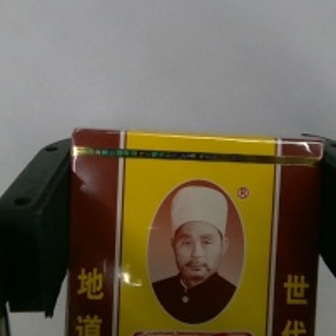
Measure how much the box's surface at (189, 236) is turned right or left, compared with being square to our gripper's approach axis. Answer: 1° right
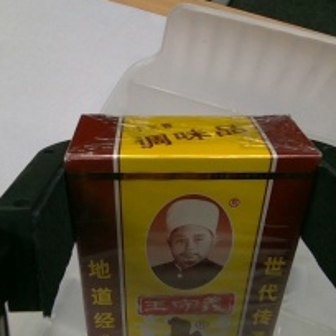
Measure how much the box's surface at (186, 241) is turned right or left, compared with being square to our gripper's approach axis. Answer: 1° right
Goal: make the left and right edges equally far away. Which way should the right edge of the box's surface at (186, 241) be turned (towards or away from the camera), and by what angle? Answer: turn it 6° towards the camera
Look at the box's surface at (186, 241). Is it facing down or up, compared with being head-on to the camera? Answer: down
